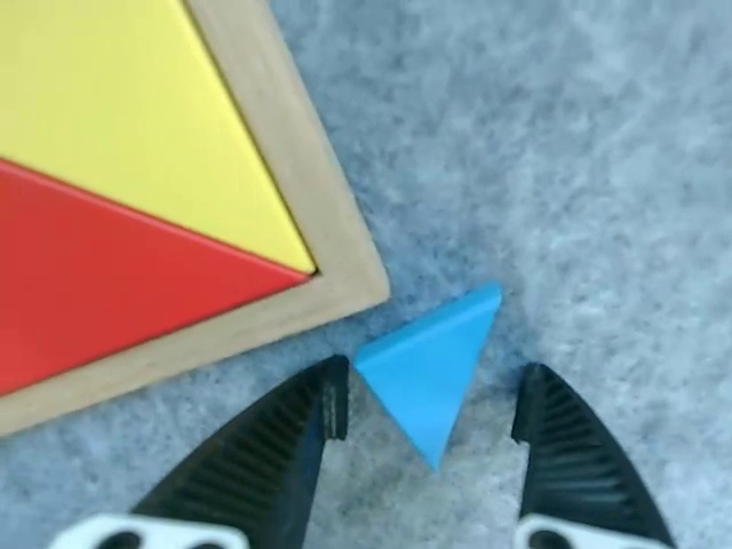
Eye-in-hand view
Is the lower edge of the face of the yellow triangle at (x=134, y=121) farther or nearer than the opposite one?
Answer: Farther
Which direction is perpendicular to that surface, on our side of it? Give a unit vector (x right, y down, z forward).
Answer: x=-0.04, y=0.41, z=-0.91
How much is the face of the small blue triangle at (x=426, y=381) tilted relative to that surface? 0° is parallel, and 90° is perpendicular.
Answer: 4 degrees
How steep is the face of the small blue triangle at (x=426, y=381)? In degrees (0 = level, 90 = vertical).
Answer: 4 degrees
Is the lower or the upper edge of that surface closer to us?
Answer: Upper
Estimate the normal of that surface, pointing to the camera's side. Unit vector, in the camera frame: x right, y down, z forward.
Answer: x=0.02, y=0.39, z=-0.92
